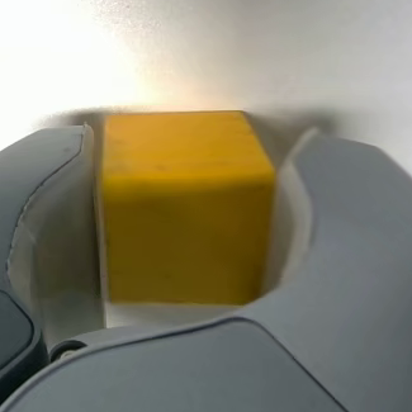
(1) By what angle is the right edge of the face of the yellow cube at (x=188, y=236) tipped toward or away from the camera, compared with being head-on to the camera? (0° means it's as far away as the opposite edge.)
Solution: away by 4°
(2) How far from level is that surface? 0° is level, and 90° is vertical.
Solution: 5°
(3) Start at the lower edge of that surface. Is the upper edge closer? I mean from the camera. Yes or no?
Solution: yes
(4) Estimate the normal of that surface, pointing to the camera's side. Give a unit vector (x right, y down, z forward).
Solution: (0.09, 0.44, -0.89)
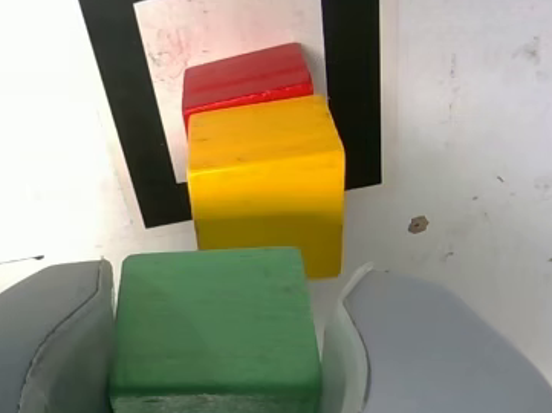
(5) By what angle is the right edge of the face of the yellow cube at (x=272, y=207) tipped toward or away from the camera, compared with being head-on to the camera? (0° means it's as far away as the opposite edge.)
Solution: away by 4°
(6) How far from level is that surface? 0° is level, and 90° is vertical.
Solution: 4°
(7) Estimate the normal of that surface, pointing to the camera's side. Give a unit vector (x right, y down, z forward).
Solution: (0.06, 0.44, -0.90)
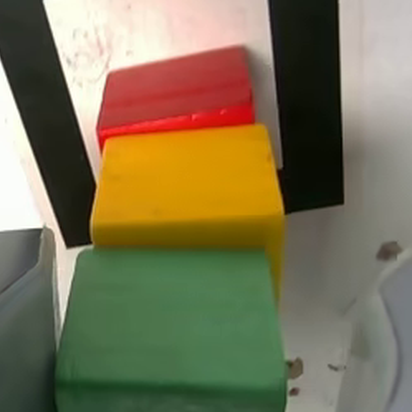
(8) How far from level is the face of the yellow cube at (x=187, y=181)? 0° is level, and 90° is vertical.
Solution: 89°
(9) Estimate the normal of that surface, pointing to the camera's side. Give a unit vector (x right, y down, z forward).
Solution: (-0.07, -0.85, -0.53)
